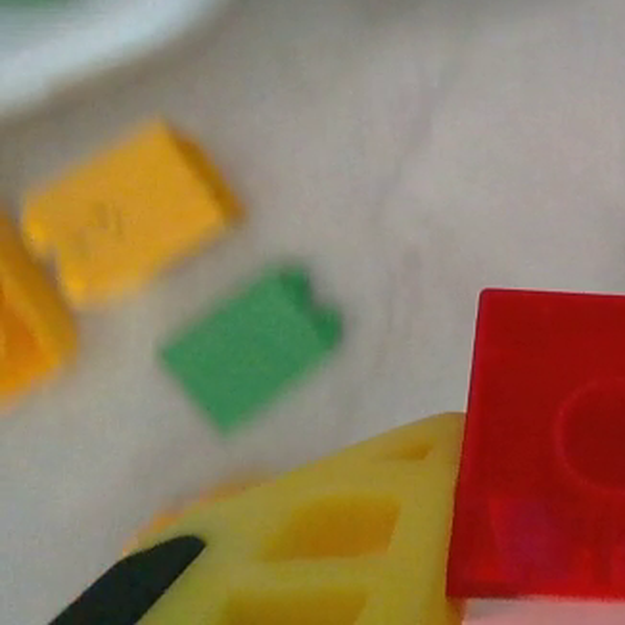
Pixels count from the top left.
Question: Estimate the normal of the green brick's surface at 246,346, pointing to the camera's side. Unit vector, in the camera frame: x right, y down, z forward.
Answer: x=-0.14, y=0.09, z=-0.99

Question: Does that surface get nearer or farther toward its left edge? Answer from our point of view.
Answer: farther

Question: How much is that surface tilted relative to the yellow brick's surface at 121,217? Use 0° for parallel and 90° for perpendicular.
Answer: 1°

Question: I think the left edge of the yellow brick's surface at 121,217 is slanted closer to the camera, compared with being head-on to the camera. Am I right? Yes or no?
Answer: no

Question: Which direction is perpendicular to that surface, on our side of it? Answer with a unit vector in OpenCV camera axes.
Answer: x=-0.14, y=0.10, z=-0.98

